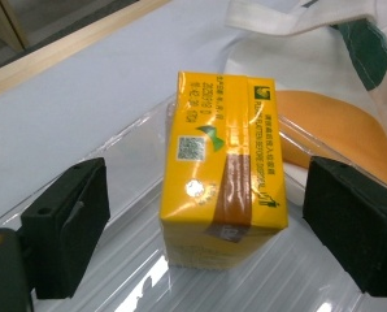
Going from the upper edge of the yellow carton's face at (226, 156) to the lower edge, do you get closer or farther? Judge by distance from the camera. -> closer
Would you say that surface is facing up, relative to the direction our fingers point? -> yep
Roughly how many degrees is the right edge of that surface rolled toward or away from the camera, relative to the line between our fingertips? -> 1° away
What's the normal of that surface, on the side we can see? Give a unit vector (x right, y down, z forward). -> x=0.06, y=-0.43, z=-0.90
